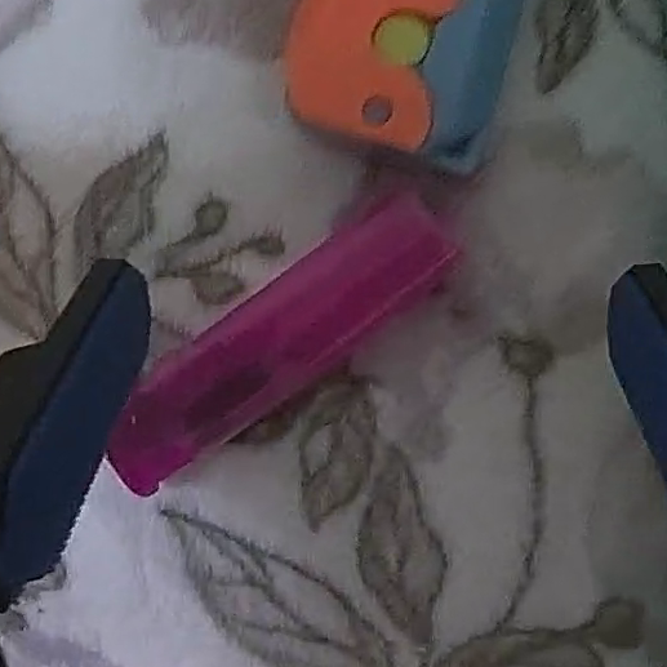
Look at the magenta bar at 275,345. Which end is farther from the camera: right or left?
left
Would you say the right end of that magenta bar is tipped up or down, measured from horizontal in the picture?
up
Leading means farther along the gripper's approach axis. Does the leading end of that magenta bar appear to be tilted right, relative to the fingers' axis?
yep
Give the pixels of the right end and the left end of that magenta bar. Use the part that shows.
437,220 and 109,463
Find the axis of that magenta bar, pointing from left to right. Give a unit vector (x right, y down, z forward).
x=0.78, y=-0.61, z=-0.12
